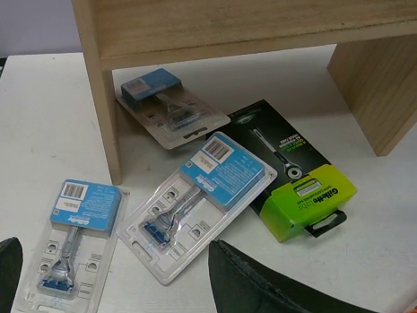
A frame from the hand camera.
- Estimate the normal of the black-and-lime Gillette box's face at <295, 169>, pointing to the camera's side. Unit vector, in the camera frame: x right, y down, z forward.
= (0.09, -0.61, -0.79)
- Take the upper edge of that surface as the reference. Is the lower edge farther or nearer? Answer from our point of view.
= Nearer.
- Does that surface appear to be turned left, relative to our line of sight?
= No.
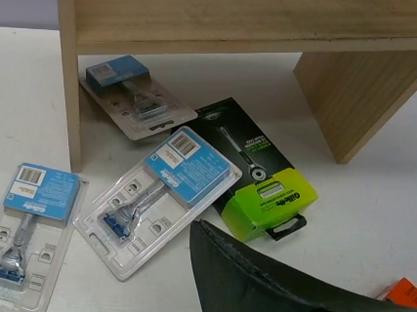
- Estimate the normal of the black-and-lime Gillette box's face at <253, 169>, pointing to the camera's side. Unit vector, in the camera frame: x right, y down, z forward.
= (0.23, -0.58, -0.78)
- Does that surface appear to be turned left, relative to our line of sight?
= No.
